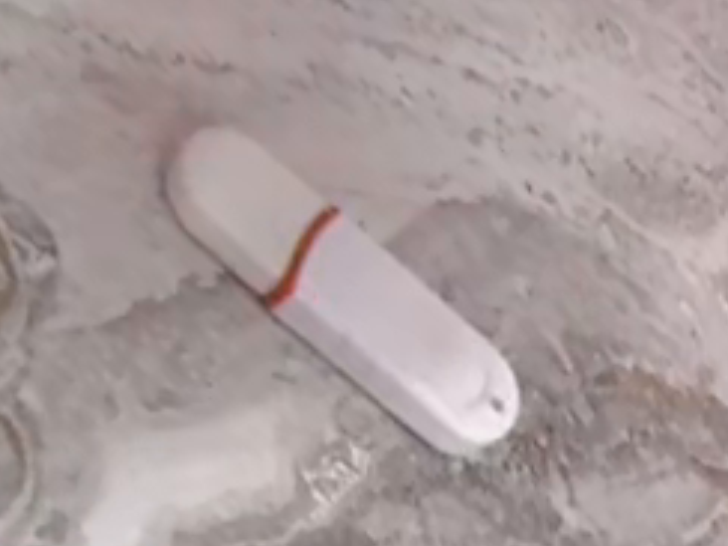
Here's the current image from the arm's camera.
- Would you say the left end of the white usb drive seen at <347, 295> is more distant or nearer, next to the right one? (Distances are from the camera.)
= Nearer
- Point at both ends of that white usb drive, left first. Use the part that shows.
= <179, 148> and <505, 434>
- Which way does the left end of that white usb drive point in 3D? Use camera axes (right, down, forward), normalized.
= (-0.75, -0.64, -0.14)
